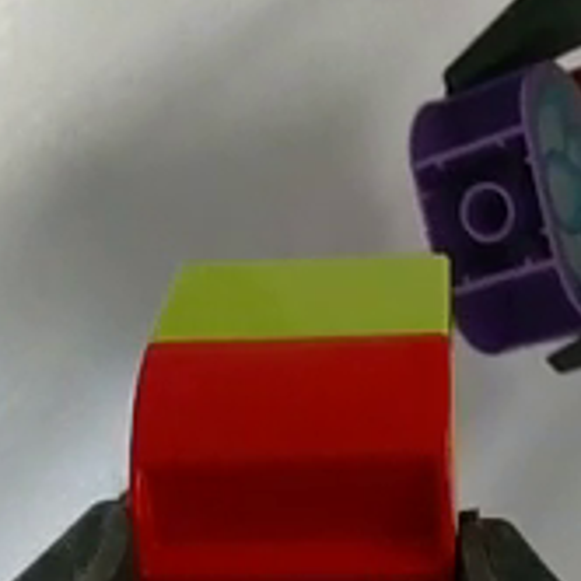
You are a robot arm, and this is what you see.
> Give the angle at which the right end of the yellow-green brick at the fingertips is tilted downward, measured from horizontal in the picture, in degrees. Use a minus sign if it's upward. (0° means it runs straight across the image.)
-2
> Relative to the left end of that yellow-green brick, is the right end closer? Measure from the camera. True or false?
true
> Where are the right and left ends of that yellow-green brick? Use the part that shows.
column 448, row 295 and column 153, row 306
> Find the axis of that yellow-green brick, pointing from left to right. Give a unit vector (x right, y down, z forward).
(0.98, -0.04, -0.20)
